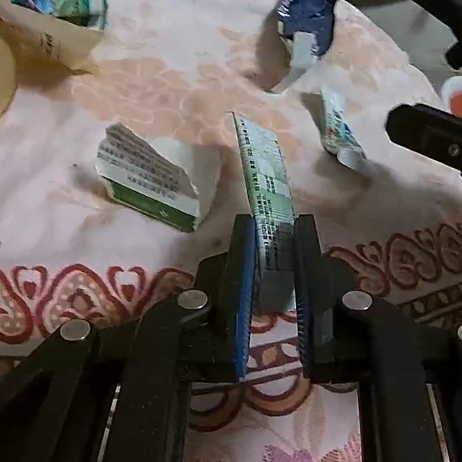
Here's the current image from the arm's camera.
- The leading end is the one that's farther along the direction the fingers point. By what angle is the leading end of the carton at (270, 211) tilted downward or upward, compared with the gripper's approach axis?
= Up by 38°.
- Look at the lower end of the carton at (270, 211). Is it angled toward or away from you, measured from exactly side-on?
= Toward.
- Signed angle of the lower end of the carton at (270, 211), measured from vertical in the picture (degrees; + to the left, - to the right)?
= -8
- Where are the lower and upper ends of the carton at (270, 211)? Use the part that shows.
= (284, 311) and (256, 111)
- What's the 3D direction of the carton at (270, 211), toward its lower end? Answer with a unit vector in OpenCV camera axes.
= x=0.08, y=0.93, z=-0.37
